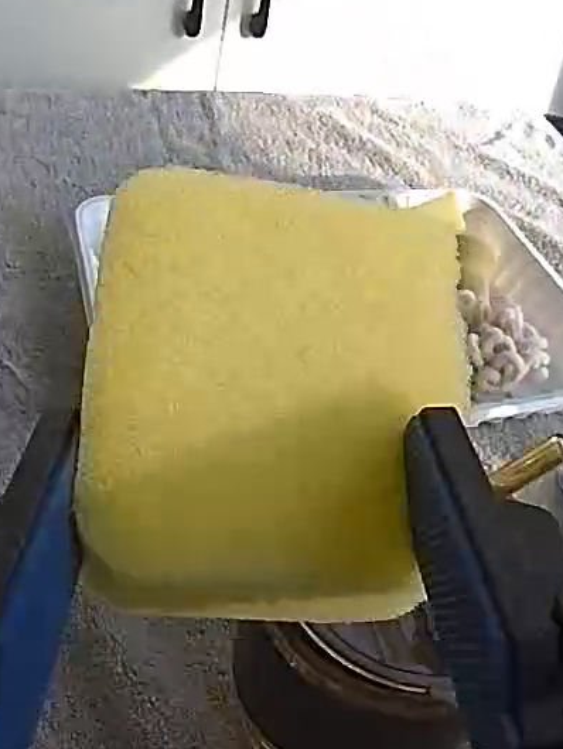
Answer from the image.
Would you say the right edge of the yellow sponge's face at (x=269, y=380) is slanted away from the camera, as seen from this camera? yes
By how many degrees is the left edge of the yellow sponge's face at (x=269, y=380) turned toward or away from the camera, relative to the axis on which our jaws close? 10° toward
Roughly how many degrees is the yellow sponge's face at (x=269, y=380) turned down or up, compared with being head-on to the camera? 24° up
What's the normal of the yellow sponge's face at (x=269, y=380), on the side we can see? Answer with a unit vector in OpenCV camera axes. (0.22, -0.41, -0.89)
